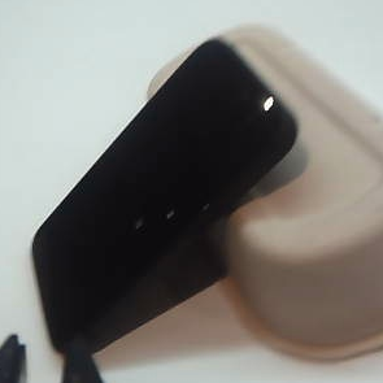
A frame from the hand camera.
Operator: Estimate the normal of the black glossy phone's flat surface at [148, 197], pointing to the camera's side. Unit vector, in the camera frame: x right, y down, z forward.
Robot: x=-0.66, y=-0.32, z=-0.68
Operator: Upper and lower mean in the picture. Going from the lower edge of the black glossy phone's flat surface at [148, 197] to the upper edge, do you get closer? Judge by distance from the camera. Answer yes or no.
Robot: No
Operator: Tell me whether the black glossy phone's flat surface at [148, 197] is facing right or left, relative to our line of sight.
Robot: Left
